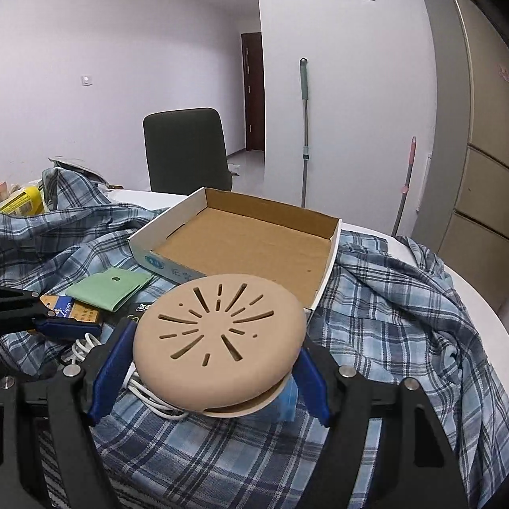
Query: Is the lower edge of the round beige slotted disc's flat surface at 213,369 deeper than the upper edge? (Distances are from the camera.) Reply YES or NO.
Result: NO
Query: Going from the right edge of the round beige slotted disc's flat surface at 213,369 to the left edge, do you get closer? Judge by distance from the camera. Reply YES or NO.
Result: NO
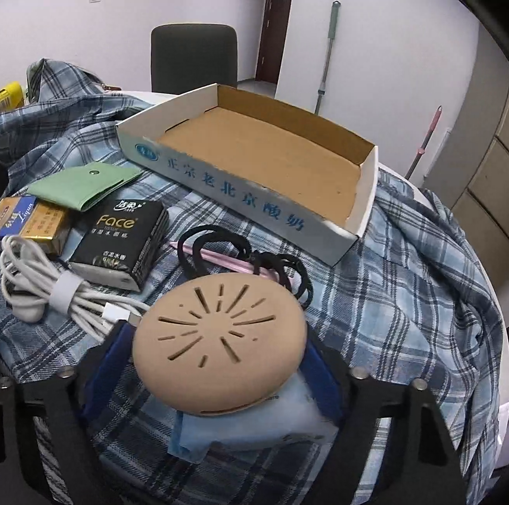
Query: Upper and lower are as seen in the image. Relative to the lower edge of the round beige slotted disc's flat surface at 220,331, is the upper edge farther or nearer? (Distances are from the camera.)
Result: Farther
